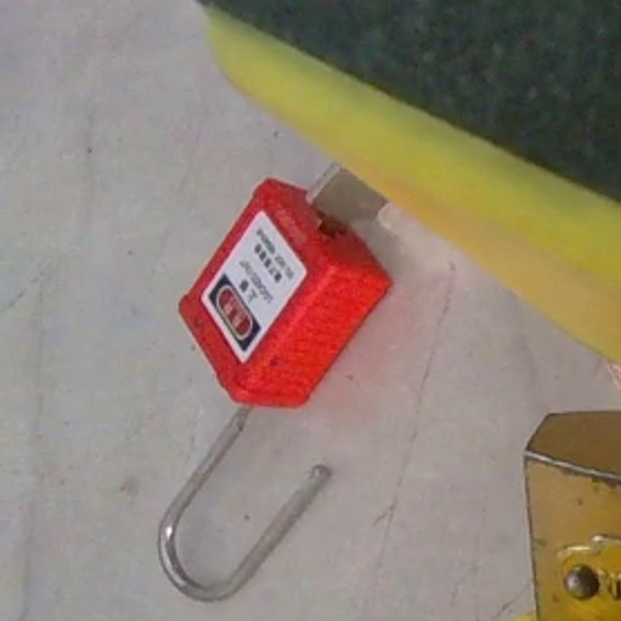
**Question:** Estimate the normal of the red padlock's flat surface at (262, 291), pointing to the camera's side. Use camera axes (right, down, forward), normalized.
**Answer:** [-0.75, -0.18, -0.63]

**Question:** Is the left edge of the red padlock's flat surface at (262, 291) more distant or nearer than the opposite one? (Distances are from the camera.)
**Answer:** More distant.

